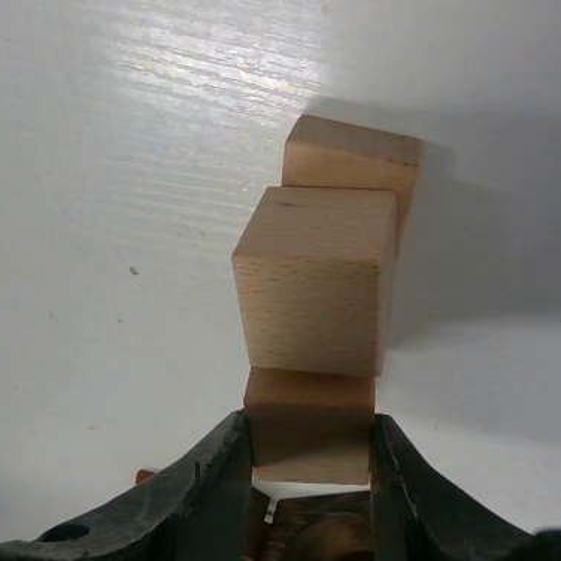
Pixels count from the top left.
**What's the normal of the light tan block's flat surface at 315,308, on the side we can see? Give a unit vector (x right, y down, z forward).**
[-0.22, 0.59, -0.77]

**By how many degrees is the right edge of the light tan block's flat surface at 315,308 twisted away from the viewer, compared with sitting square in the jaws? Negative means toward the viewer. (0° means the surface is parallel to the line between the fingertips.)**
-9

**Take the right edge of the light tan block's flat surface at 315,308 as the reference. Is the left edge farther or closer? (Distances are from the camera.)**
Farther

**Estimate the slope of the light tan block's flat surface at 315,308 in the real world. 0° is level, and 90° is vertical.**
1 degree

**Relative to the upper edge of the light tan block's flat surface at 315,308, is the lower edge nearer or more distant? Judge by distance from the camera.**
More distant

